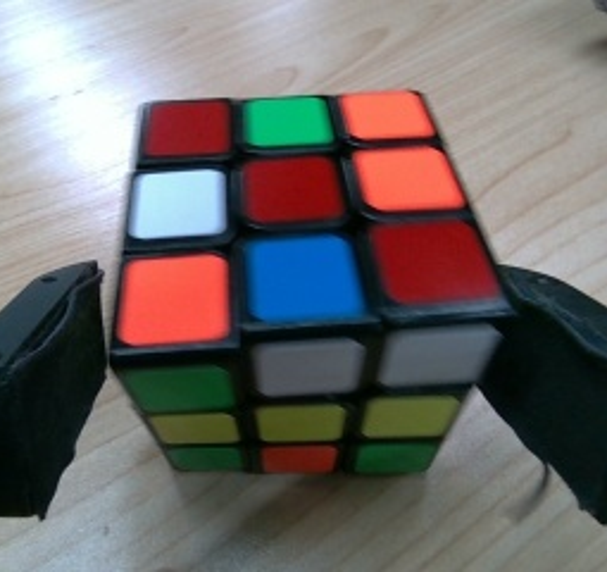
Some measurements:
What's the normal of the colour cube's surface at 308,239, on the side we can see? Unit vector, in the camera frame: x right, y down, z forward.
(0.01, -0.56, -0.83)

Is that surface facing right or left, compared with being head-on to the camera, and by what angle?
right by 1 degree

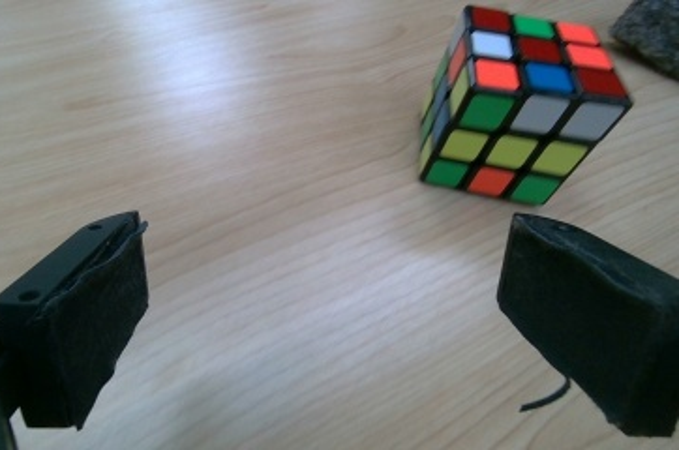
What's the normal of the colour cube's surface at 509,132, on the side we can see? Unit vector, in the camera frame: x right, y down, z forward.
(-0.07, 0.77, -0.63)

